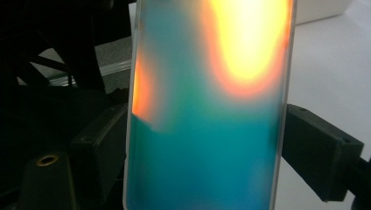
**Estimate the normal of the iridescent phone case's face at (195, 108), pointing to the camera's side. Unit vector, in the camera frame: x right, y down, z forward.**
(-0.02, 0.11, -0.99)

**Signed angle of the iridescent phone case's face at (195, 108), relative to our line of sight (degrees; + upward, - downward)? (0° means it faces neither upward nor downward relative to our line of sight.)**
-7

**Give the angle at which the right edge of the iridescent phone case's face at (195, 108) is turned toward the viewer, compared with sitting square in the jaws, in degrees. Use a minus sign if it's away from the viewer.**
2

